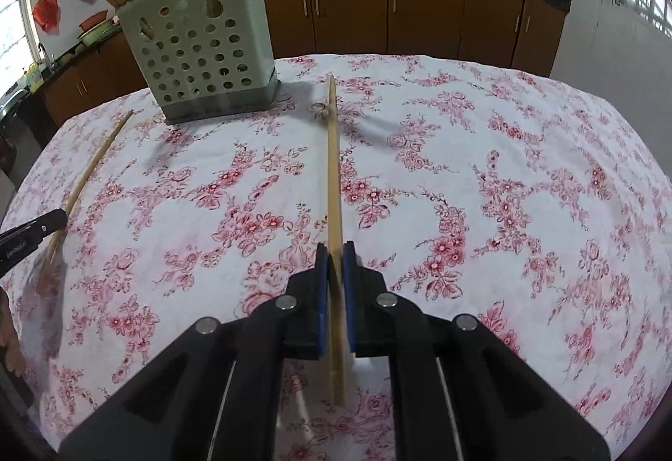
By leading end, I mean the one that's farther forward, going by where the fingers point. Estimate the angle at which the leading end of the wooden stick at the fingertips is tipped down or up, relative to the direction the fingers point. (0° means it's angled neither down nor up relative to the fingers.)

35 degrees up

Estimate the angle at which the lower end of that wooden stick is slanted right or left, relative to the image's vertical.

1 degree right

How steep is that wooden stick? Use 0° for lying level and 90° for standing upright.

0 degrees

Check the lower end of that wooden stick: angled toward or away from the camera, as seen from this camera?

Toward

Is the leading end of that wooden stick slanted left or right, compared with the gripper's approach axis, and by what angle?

1 degree left

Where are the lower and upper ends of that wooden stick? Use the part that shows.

(338,405) and (331,76)

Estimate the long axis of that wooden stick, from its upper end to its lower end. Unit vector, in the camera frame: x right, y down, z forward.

[0.02, 0.86, -0.51]

